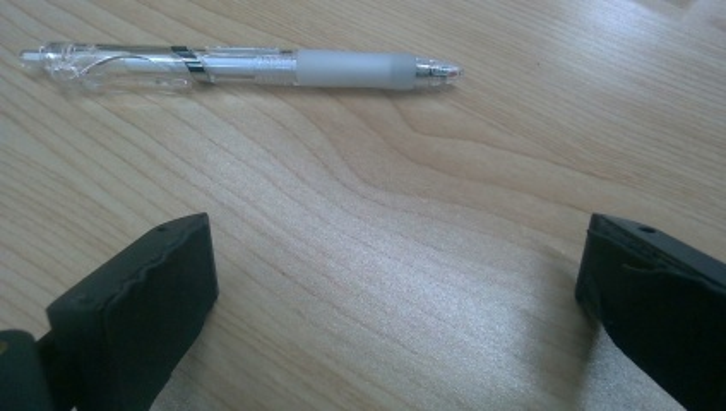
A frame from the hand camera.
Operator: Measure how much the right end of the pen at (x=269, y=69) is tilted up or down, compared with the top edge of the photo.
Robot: 1 deg down
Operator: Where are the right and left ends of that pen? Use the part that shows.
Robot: (x=461, y=73) and (x=23, y=64)
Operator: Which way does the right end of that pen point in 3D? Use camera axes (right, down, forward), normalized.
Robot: (1.00, 0.04, -0.04)
